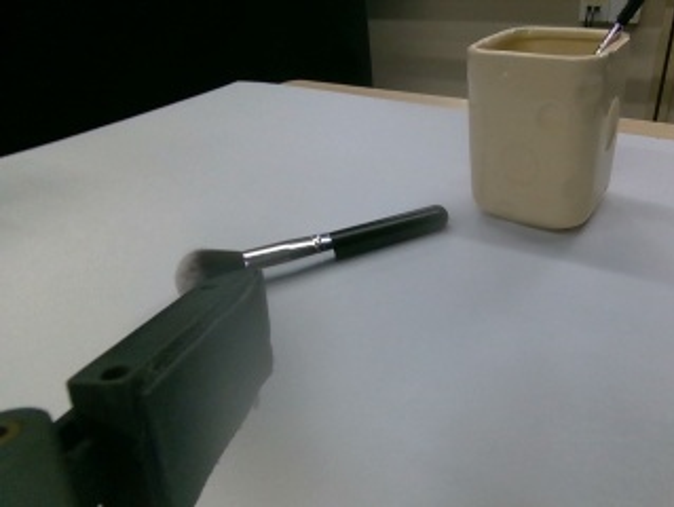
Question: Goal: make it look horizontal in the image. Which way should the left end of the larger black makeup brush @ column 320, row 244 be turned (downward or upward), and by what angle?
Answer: turn it 11 degrees upward

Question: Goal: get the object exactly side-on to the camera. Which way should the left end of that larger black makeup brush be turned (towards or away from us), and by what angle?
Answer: turn it 7 degrees away from us

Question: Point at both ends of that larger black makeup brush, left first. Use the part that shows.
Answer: column 173, row 273 and column 448, row 219

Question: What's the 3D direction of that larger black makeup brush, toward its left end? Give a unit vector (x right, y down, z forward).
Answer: x=-0.97, y=0.21, z=-0.14

